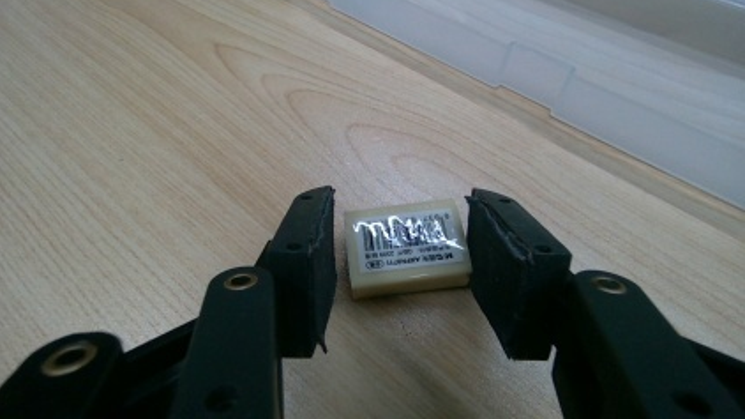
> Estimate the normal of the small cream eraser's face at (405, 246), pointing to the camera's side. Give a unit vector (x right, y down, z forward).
[-0.02, -0.46, -0.89]
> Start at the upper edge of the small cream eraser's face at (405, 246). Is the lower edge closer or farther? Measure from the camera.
closer
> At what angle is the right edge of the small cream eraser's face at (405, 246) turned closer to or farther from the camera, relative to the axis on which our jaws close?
closer to the camera by 2 degrees
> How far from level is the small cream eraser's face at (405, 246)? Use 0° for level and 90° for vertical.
2 degrees
